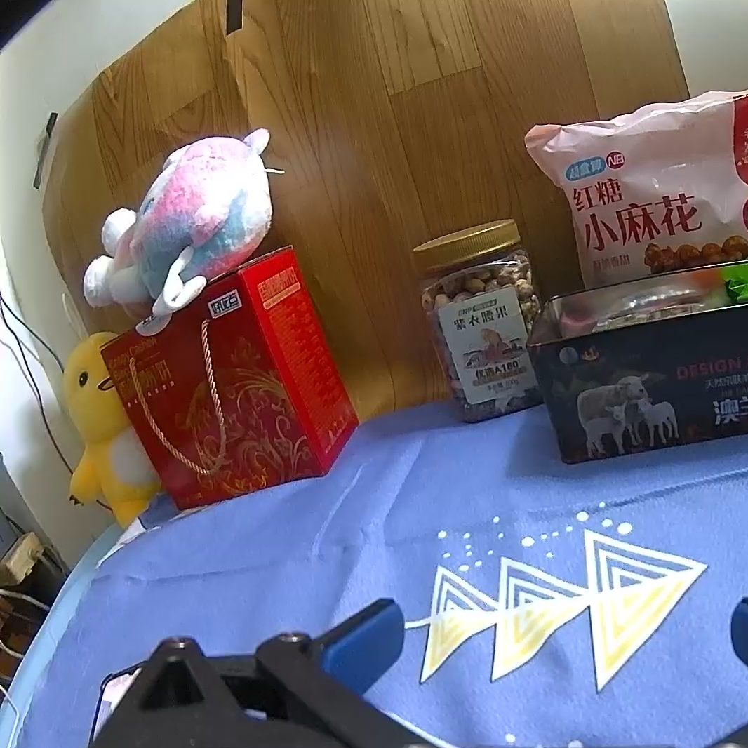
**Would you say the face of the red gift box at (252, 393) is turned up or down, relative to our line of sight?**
Down.

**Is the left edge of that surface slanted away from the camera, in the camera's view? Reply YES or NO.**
YES

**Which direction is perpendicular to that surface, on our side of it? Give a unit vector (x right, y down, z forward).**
x=-0.27, y=0.37, z=-0.89

